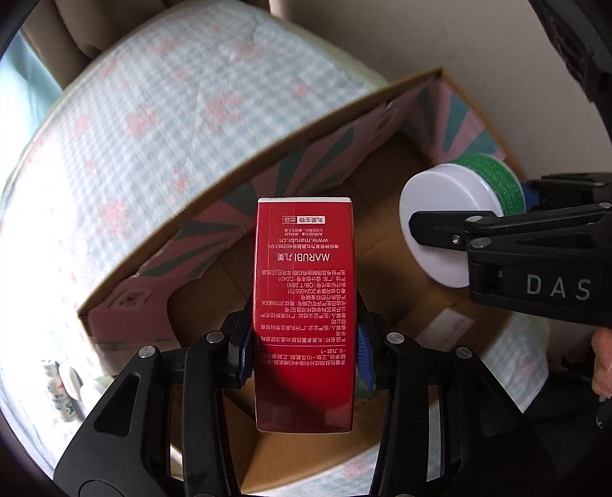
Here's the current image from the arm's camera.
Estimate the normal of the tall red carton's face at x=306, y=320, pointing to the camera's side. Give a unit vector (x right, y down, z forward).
x=0.00, y=-0.23, z=-0.97
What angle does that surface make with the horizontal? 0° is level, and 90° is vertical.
9 deg
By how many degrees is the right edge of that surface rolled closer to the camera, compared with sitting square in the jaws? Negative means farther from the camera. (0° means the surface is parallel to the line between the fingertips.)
1
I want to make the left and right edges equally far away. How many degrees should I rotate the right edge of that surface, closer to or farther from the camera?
0 deg
